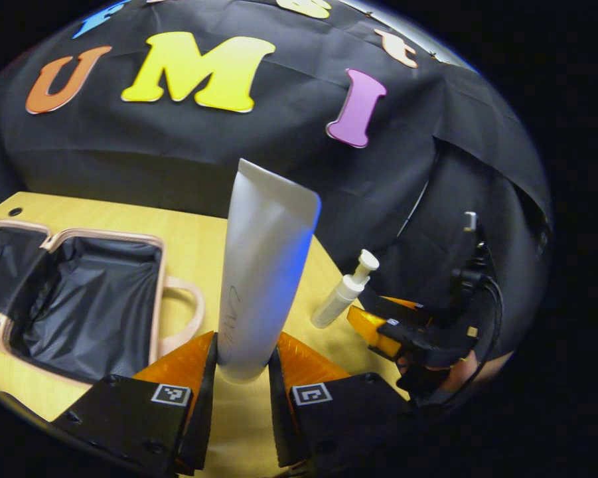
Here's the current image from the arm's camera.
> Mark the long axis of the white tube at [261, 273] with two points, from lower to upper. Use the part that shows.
[237, 383] and [280, 163]
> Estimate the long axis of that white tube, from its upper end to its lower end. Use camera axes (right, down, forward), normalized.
x=-0.20, y=0.94, z=0.29
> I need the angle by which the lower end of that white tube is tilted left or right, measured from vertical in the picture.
11 degrees left
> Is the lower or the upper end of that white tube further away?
Lower
